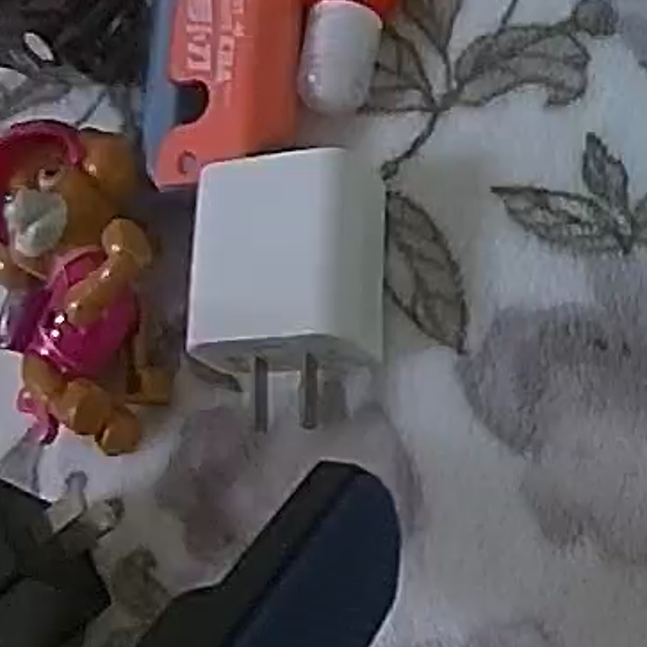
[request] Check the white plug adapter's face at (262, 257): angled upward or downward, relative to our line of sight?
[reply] upward
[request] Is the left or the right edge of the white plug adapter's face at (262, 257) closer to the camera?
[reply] the right edge
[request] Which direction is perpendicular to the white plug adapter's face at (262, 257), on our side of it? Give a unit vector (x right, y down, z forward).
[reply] (-0.45, -0.25, -0.86)
